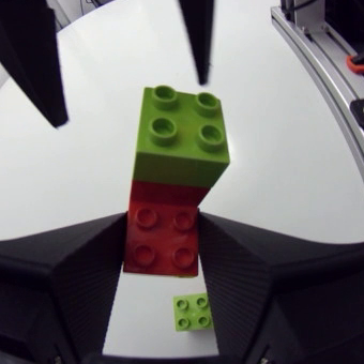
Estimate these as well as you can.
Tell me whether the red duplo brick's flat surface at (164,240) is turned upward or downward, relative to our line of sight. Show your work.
Normal (right, down, forward): x=0.18, y=-0.43, z=-0.88
Result: Upward
